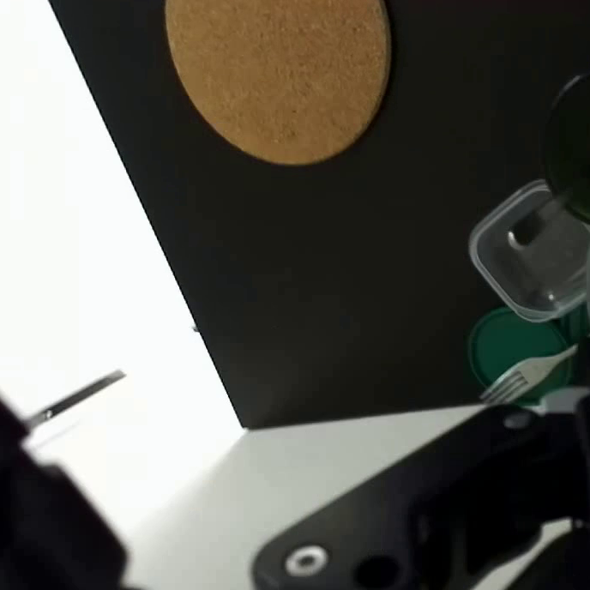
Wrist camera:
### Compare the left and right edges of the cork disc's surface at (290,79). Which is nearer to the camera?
Right.

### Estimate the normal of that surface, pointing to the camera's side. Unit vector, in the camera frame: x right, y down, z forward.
[-0.52, 0.38, -0.77]

